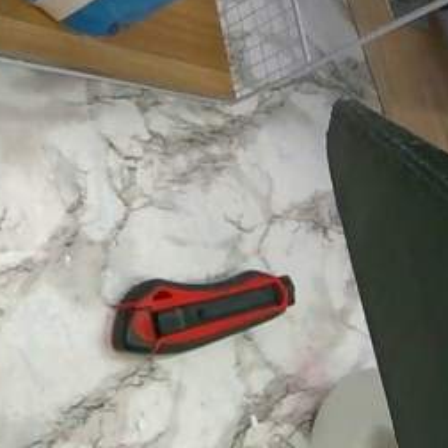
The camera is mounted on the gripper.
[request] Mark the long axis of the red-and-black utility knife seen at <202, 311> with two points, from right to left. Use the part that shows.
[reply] <294, 290> and <110, 331>
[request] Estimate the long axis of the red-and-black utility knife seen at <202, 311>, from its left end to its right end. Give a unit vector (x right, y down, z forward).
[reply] (0.63, -0.07, 0.77)
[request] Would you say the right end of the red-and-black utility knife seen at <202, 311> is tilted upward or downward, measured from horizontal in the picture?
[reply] up
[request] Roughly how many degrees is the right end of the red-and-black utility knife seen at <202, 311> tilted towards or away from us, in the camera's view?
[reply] 49 degrees away
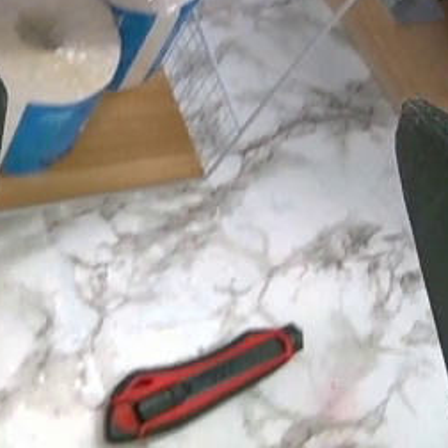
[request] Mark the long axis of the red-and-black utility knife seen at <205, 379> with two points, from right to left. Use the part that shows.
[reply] <303, 337> and <101, 424>
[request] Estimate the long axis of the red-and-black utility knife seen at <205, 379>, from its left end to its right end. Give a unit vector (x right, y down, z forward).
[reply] (0.80, -0.21, 0.56)
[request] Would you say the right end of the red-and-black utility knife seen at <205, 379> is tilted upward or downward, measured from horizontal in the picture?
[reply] up
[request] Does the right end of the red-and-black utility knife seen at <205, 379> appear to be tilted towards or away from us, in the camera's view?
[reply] away
